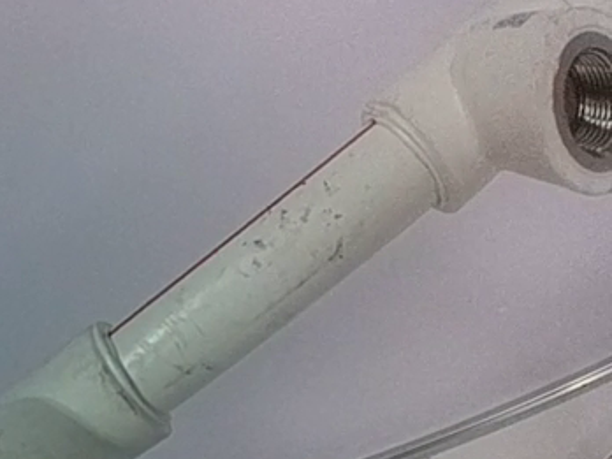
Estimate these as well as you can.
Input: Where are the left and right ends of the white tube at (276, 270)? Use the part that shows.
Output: (135, 384) and (414, 153)
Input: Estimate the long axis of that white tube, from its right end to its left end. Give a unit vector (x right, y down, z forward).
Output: [-0.77, 0.63, -0.12]
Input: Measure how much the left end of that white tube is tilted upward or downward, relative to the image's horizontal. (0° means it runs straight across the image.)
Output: Down by 40°.
